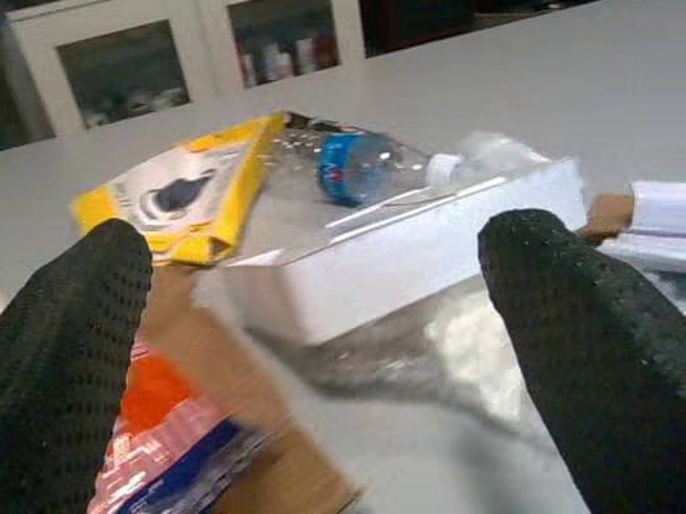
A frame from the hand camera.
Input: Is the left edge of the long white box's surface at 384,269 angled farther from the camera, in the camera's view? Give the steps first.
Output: Normal (right, down, forward): (0.42, -0.11, -0.90)
Result: No.
